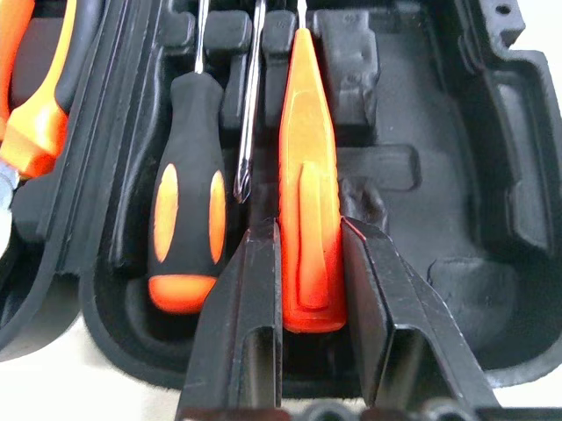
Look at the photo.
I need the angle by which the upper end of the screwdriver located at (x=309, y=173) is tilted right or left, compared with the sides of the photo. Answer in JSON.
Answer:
{"direction": "left", "degrees": 3}
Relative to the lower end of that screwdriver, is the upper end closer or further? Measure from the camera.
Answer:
Further
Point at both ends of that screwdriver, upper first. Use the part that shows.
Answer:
(x=301, y=0) and (x=316, y=332)
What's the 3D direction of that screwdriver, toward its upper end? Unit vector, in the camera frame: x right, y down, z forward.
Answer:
[0.00, -0.89, 0.45]
